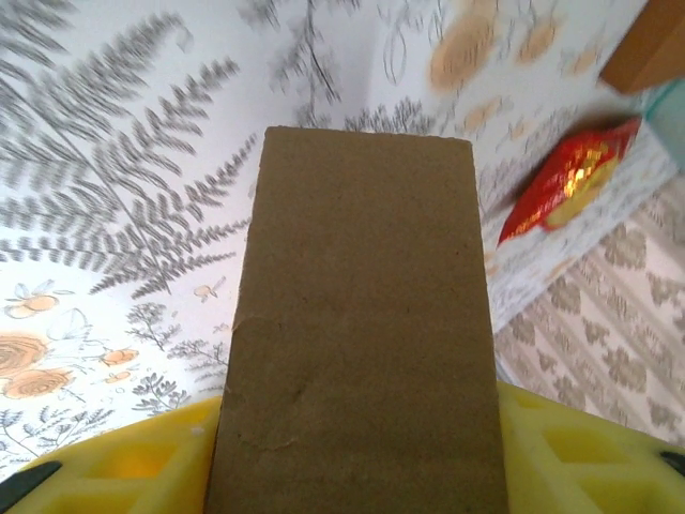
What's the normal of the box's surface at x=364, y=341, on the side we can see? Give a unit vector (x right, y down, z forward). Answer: x=0.03, y=-0.35, z=-0.94
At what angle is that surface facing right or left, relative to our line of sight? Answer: Right by 5°
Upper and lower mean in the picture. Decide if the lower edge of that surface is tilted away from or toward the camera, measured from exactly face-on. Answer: Toward the camera
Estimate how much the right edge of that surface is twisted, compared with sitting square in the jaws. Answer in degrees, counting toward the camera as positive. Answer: -3
